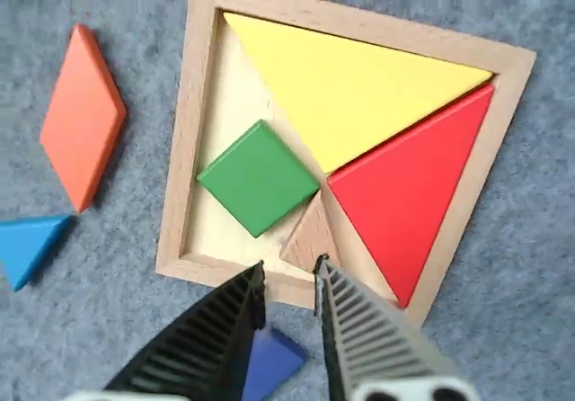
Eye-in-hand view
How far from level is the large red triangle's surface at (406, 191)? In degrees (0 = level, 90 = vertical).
2°
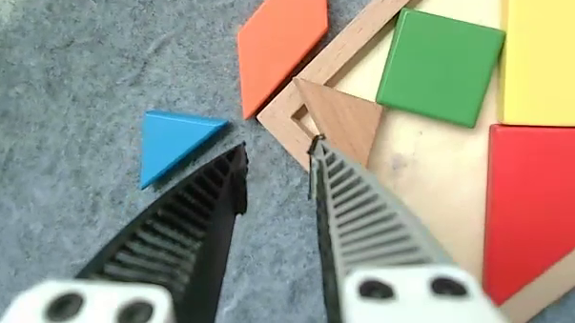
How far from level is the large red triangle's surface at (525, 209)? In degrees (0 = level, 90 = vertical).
2°
